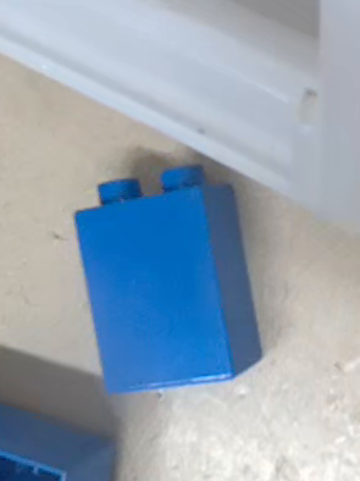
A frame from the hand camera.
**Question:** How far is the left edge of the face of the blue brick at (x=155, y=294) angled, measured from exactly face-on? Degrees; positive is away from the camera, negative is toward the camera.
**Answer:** 29

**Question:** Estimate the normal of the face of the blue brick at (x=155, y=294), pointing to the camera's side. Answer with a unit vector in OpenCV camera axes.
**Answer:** (-0.46, 0.10, -0.88)

